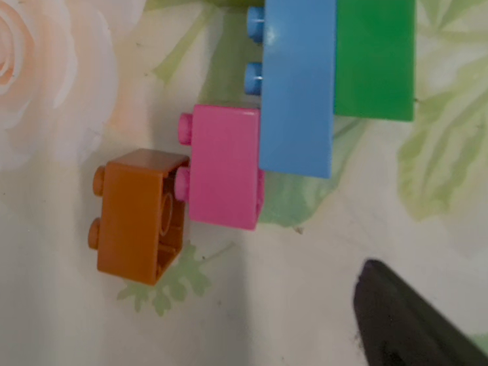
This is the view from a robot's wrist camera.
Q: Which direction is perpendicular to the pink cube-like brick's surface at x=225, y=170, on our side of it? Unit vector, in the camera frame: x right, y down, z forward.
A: (-0.11, 0.26, -0.96)
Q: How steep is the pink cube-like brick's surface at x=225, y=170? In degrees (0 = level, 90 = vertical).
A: 3 deg
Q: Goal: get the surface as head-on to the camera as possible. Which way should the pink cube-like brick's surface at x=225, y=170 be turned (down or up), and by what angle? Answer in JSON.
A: {"turn": "up", "degrees": 14}
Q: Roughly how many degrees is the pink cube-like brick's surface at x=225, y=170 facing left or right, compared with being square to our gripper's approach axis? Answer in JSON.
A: {"direction": "left", "degrees": 20}
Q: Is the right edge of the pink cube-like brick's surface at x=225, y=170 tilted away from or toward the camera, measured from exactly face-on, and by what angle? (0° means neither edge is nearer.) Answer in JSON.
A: {"direction": "toward", "degrees": 9}
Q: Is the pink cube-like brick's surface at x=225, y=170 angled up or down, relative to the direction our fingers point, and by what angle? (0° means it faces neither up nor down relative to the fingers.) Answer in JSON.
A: {"direction": "up", "degrees": 28}
